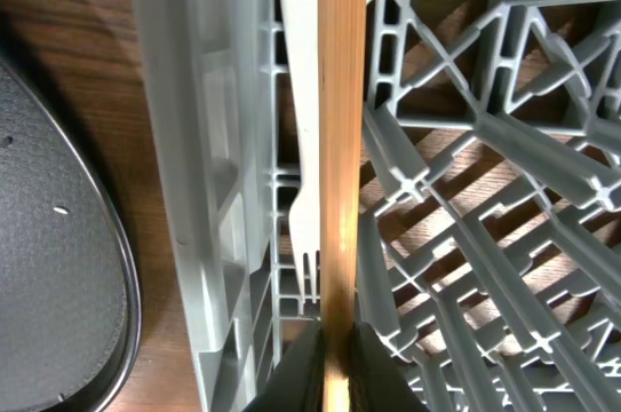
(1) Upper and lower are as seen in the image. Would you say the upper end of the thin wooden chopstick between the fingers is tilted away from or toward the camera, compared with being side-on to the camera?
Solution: Toward the camera
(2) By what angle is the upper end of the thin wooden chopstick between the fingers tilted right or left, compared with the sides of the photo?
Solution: 1 degree right
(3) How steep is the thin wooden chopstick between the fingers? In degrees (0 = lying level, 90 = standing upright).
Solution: 4 degrees
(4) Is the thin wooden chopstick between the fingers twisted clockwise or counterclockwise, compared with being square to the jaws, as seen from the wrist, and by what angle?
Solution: 0 degrees
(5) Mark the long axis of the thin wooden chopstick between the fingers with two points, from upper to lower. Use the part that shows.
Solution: column 340, row 0 and column 336, row 411
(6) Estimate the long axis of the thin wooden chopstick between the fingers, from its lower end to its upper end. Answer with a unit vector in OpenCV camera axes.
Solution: [-0.02, -0.93, -0.36]
